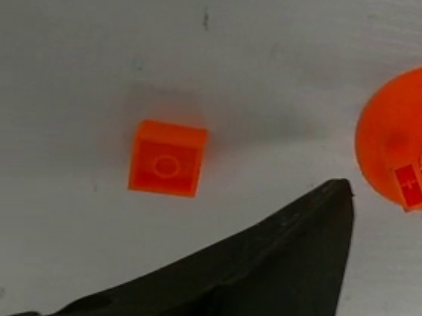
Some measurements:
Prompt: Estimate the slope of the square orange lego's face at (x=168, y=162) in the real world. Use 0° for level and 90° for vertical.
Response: 3 degrees

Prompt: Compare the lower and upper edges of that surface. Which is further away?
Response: The lower edge

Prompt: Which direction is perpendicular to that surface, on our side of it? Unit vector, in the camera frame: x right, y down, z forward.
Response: x=-0.07, y=0.41, z=-0.91

